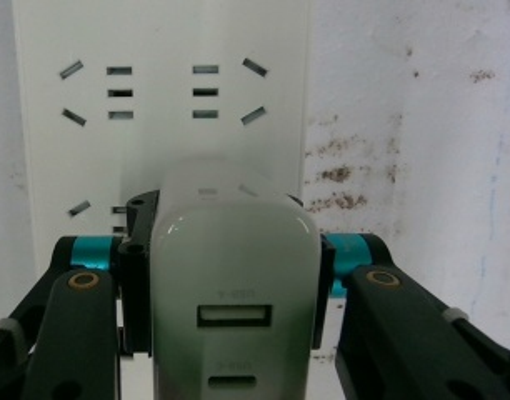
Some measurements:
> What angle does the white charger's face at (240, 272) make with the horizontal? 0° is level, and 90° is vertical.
1°
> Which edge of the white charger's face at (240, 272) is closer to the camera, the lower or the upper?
the upper edge
